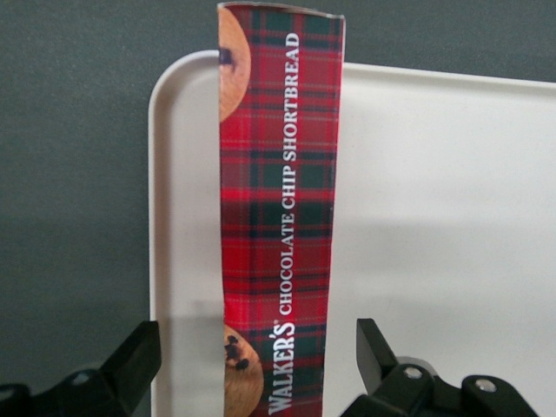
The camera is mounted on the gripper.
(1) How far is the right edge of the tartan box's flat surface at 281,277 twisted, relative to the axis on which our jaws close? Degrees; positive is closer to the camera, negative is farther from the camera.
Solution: -8
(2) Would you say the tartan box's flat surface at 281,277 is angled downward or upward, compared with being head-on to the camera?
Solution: Downward.
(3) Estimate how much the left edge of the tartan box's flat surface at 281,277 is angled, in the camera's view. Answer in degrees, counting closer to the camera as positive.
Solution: 9
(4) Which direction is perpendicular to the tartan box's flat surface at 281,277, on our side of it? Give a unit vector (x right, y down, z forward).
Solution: x=0.13, y=0.12, z=-0.98
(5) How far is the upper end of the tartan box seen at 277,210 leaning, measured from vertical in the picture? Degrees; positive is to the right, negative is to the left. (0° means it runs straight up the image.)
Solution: 1
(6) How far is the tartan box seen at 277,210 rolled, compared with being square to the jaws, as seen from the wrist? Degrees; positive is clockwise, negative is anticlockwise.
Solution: 2
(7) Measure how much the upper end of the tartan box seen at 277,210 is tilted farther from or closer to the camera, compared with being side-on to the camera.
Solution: Closer to the camera by 12 degrees.
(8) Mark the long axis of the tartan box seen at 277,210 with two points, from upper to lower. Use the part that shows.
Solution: 281,3 and 273,416
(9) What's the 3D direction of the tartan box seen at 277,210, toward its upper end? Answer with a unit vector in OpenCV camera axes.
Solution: x=0.02, y=-0.99, z=-0.14
